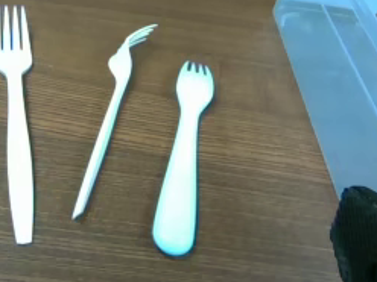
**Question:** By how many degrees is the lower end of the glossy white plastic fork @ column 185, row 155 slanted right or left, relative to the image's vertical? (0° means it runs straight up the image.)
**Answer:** left by 9°

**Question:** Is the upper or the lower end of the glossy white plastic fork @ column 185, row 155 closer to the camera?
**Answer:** the lower end

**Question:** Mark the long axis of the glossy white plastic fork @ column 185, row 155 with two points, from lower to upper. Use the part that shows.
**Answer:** column 169, row 255 and column 200, row 63

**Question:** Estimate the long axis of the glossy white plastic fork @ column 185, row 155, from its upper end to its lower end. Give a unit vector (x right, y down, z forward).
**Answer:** [-0.13, 0.73, -0.68]

